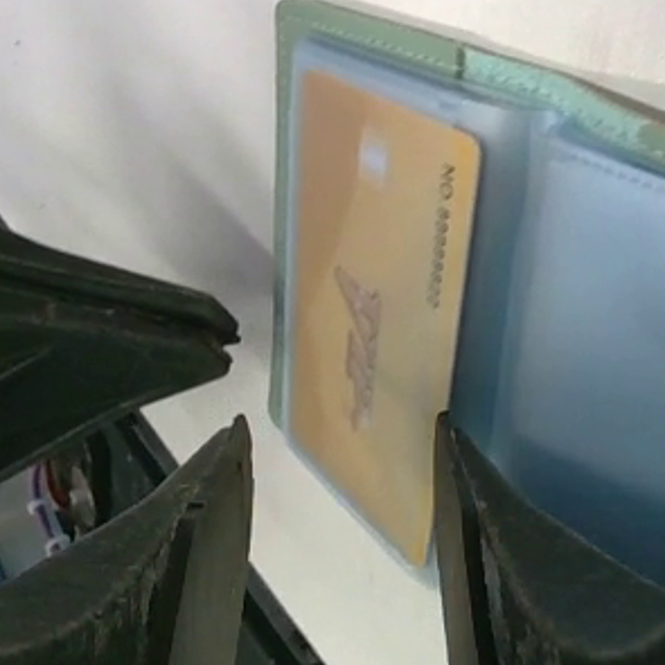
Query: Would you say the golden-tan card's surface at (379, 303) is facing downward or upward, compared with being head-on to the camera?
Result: Downward.
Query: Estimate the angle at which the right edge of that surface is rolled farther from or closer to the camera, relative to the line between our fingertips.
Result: Closer to the camera by 56 degrees.
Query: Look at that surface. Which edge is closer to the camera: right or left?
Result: The right edge.
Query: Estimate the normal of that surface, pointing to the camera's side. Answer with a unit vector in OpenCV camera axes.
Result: x=-0.85, y=0.23, z=-0.48
